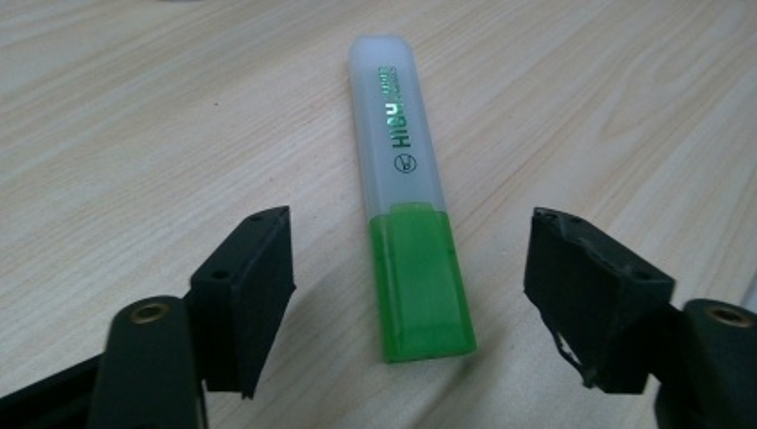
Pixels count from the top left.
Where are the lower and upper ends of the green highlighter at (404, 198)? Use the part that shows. (431, 358) and (376, 34)
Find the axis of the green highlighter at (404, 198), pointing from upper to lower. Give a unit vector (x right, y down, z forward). (0.12, 0.89, -0.45)
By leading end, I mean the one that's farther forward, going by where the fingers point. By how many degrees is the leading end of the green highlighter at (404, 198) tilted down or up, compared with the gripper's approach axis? 46 deg up
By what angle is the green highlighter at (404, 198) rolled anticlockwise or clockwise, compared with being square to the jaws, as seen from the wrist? 9 deg anticlockwise
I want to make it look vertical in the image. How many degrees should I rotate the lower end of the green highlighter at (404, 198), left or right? turn it 10 deg left
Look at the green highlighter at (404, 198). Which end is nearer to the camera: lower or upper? lower
